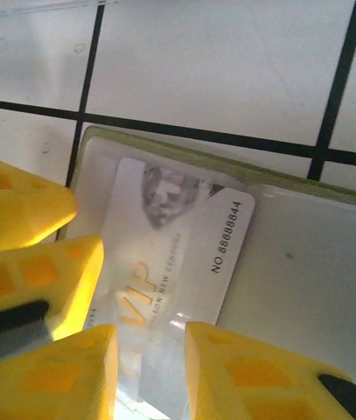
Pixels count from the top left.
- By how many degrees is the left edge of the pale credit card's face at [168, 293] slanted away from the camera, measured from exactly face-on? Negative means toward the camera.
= 26
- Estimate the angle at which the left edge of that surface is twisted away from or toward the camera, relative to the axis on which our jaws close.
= 28° away from the camera
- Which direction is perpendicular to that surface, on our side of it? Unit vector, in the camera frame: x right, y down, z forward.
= x=-0.39, y=0.05, z=-0.92
